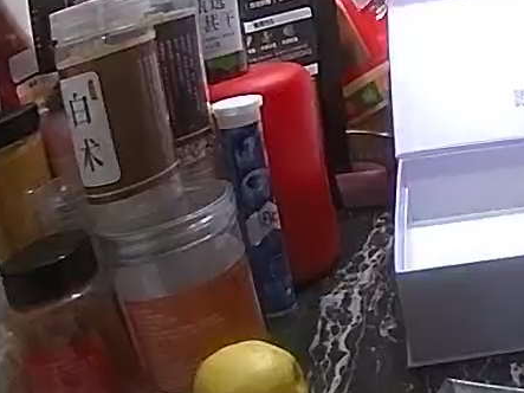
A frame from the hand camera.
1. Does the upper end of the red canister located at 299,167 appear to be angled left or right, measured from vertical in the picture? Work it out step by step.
Ends: upper 285,56; lower 317,278
Result: Left.
